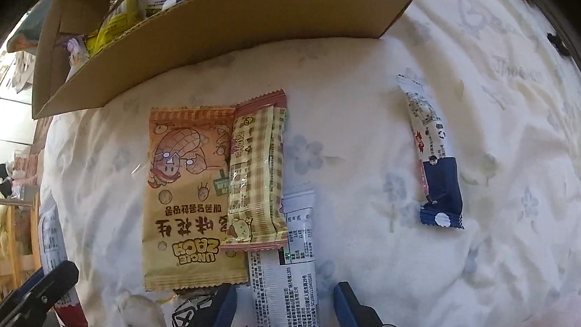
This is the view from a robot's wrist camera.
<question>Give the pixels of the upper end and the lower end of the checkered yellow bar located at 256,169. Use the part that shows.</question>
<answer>259,89 and 256,250</answer>
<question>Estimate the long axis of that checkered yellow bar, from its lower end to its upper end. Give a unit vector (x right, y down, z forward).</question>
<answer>(-0.04, -0.89, 0.45)</answer>
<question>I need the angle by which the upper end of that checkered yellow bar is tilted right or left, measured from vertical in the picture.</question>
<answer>Right by 1 degree.</answer>
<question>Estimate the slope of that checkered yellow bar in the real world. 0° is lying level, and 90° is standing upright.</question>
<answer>10 degrees.</answer>
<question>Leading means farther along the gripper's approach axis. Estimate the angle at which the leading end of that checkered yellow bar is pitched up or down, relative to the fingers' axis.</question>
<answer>Up by 65 degrees.</answer>
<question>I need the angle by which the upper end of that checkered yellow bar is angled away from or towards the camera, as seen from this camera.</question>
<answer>Away from the camera by 29 degrees.</answer>
